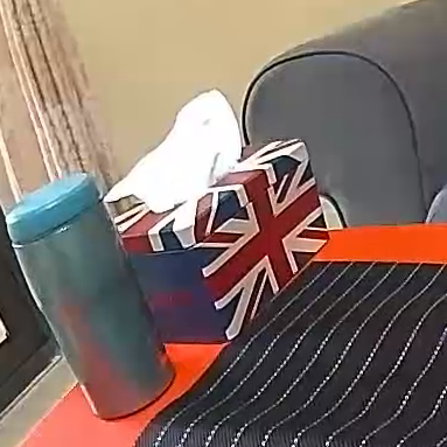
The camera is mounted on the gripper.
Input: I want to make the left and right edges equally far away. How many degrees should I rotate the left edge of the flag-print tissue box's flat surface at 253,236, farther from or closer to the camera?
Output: Turn it 53 degrees farther from the camera
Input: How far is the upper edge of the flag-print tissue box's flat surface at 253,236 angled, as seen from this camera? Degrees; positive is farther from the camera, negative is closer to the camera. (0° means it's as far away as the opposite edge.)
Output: 3
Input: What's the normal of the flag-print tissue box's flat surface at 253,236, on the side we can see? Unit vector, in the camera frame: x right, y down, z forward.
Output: x=0.77, y=-0.05, z=-0.63
